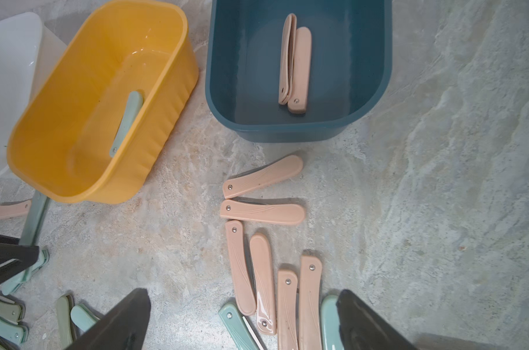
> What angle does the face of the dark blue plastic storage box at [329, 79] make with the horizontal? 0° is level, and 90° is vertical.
1 deg.
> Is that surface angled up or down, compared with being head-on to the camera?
Up.
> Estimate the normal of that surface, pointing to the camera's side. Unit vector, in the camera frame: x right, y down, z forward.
[-0.15, -0.18, -0.97]
